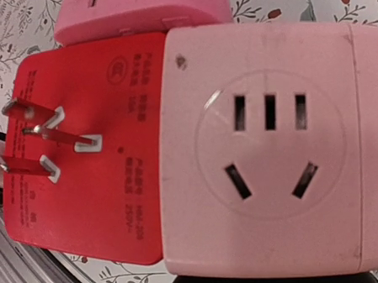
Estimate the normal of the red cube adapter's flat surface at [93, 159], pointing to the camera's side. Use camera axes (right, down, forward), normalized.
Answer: (-0.28, -0.13, -0.95)
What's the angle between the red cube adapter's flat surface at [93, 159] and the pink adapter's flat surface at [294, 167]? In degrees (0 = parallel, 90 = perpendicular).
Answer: 2°
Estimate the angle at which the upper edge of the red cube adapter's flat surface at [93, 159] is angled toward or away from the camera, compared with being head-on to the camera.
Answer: 5° away from the camera
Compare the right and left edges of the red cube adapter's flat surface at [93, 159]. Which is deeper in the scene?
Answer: The left edge
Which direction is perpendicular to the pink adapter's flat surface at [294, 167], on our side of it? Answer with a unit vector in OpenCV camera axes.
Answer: (-0.28, -0.10, -0.96)
